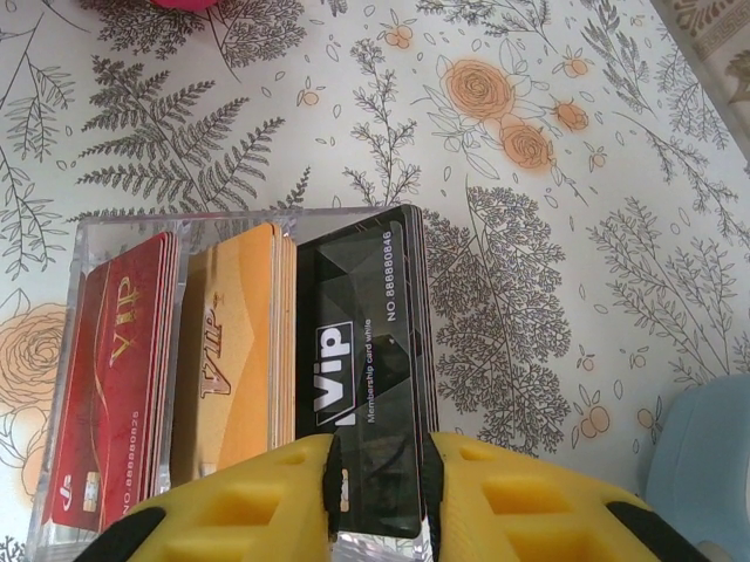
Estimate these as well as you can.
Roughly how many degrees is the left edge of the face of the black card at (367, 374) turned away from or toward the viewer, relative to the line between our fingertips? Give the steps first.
Normal (right, down, forward): (-0.53, -0.23, -0.81)
Line between the fingertips: (1.00, -0.02, -0.01)
Result: Away by 32 degrees
